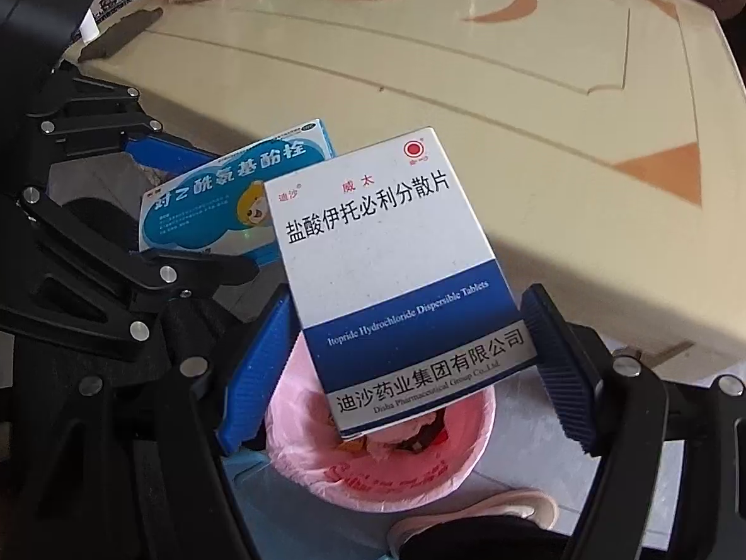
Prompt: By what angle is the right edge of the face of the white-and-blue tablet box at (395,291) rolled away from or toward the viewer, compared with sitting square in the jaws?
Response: 2° toward

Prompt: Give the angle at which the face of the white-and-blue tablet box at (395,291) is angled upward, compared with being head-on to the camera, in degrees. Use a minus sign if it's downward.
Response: 10

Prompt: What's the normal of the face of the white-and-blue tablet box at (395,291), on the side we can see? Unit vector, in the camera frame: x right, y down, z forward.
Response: x=-0.12, y=-0.20, z=-0.97

